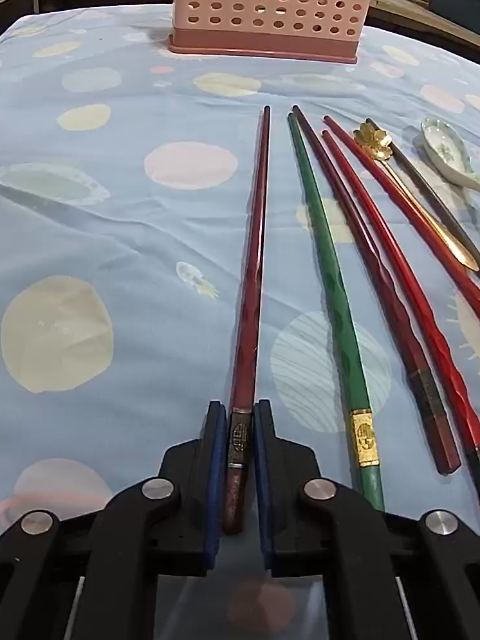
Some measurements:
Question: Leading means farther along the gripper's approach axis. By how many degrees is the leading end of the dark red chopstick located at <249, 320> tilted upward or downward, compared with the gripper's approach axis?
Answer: up by 39 degrees

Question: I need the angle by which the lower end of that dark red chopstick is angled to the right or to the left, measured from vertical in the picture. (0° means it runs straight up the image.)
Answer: left by 5 degrees

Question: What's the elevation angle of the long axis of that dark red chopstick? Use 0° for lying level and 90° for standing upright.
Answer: 1 degree

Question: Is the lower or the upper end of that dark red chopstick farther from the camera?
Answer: upper

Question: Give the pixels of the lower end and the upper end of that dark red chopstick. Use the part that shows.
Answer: <230, 534> and <266, 106>

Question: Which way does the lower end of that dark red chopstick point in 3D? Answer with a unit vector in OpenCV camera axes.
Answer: [-0.08, 0.82, -0.56]

